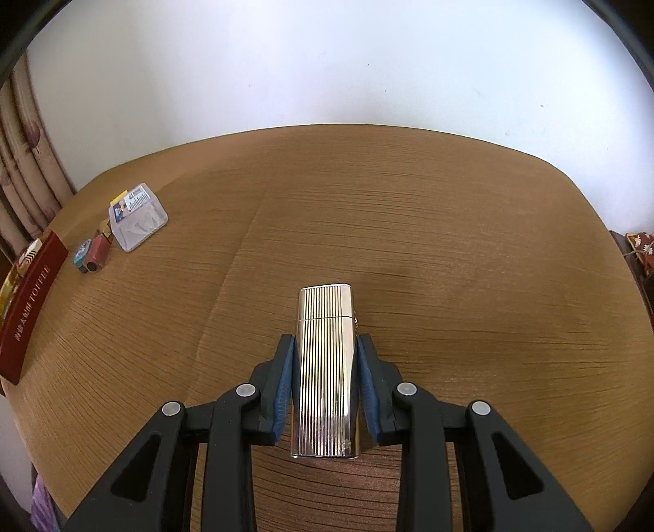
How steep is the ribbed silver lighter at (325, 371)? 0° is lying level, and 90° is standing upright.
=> 6°.
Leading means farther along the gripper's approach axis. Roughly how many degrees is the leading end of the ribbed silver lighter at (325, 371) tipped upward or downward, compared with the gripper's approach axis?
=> 44° up.
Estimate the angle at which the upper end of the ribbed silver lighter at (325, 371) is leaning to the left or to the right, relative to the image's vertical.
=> 0°.
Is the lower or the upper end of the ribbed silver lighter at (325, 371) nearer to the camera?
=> Lower.
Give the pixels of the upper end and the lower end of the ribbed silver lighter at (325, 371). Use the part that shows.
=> (325, 283) and (326, 458)
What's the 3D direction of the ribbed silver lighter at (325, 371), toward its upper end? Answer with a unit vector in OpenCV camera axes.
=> x=-0.01, y=-0.83, z=0.56
